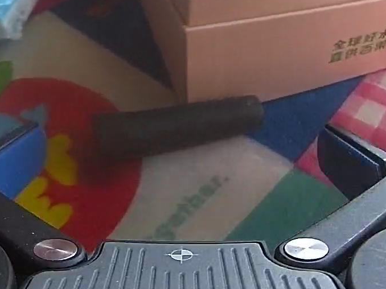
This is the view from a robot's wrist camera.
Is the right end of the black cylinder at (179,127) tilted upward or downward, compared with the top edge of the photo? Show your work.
Ends: right (263,111); left (95,140)
Result: up
